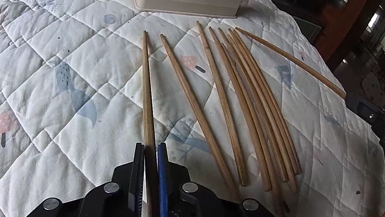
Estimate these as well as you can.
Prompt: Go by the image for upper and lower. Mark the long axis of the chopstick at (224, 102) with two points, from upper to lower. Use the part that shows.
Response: (196, 21) and (243, 186)

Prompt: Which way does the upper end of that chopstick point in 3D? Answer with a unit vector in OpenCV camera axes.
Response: x=-0.16, y=-0.84, z=0.52

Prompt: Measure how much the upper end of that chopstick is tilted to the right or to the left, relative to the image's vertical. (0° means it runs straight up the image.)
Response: 16 degrees left.

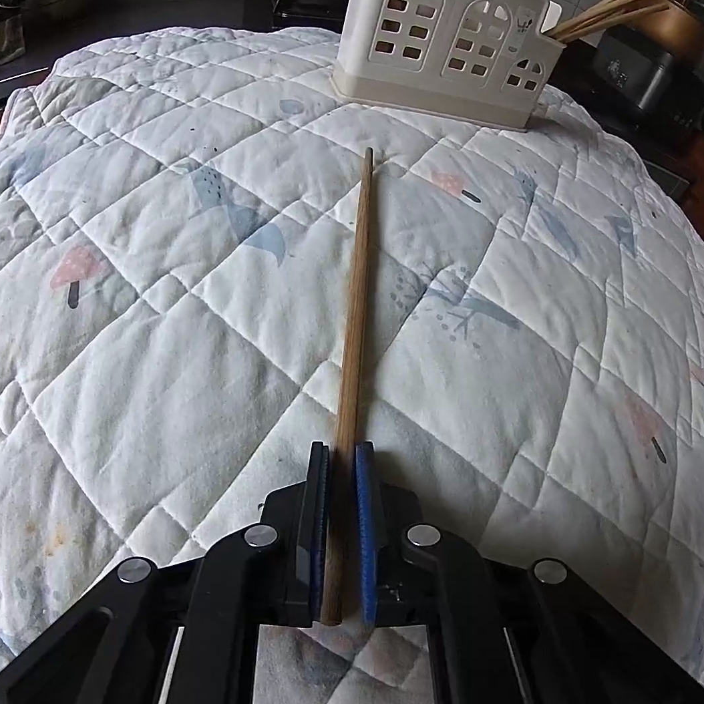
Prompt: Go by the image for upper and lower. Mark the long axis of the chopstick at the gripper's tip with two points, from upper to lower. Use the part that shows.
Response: (368, 147) and (329, 625)

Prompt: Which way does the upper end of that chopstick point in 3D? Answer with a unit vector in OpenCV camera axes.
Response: x=0.07, y=-0.82, z=0.57

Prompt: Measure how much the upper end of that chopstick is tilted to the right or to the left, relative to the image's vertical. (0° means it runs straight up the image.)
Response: 5 degrees right.

